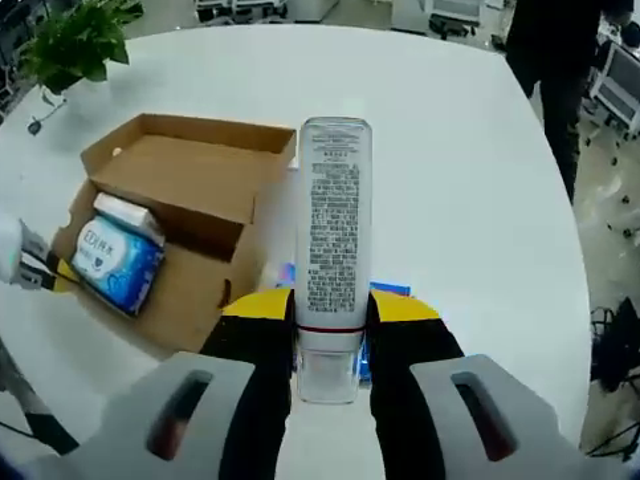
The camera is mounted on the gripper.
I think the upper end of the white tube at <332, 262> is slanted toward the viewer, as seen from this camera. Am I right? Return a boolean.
True
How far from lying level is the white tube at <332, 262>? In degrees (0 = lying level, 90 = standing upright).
34°.
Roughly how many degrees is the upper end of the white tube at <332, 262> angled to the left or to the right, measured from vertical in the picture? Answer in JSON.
{"direction": "right", "degrees": 2}
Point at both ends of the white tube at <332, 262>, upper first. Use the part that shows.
<335, 118> and <326, 403>
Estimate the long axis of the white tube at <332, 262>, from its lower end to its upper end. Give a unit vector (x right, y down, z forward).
[0.02, -0.99, -0.14]
